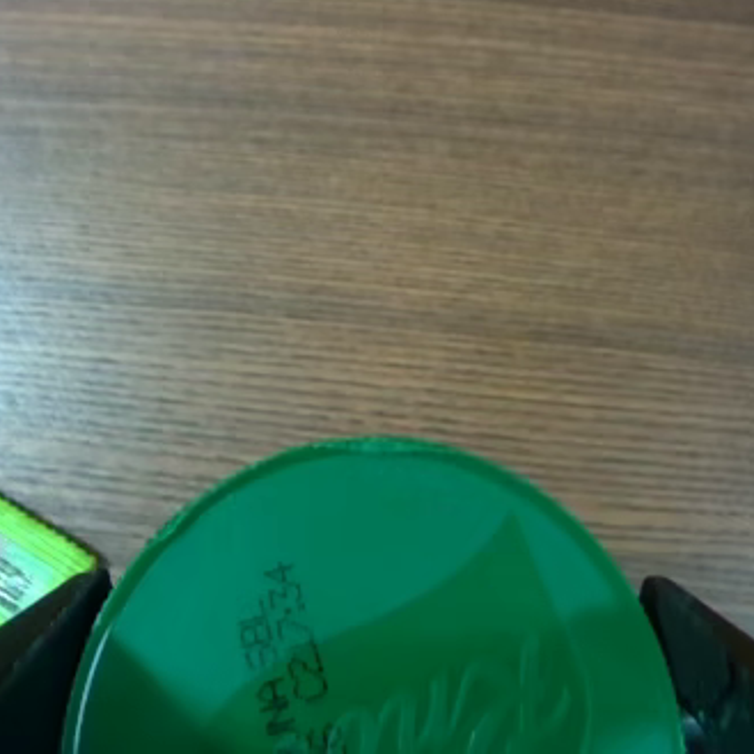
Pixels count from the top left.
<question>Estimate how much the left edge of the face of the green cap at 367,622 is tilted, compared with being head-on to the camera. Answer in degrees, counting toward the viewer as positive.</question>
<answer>1</answer>
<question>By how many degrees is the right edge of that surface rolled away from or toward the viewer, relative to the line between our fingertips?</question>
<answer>Away by 2°</answer>
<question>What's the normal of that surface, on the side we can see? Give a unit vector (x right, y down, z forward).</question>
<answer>[0.03, -0.17, -0.98]</answer>
